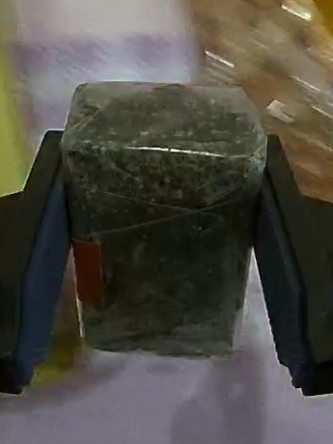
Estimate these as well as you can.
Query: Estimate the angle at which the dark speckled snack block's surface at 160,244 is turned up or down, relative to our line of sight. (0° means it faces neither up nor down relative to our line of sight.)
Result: 38 degrees down
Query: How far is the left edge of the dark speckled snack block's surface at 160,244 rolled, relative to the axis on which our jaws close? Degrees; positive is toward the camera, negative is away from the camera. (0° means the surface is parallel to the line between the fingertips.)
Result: -3
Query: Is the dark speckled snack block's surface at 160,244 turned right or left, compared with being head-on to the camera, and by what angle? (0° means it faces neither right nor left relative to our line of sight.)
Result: 3 degrees left
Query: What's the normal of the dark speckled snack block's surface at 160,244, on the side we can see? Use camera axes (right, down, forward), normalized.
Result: [-0.03, 0.59, -0.81]
